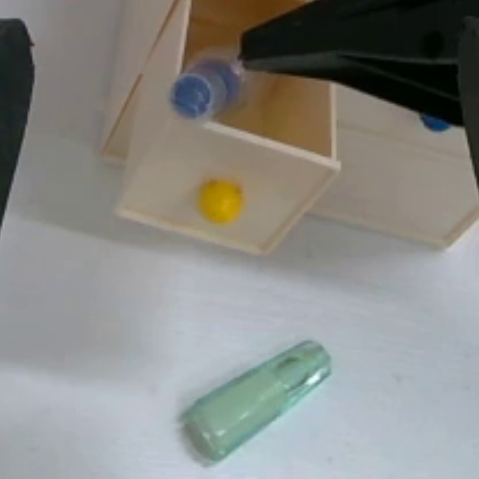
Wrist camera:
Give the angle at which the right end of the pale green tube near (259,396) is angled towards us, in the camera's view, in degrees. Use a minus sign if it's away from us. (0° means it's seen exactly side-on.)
-33
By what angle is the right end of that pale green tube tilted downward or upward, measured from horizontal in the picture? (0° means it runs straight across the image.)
33 degrees up
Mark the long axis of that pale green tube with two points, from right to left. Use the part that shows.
(326,353) and (190,441)
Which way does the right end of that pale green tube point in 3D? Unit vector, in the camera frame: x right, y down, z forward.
(0.74, -0.33, 0.58)
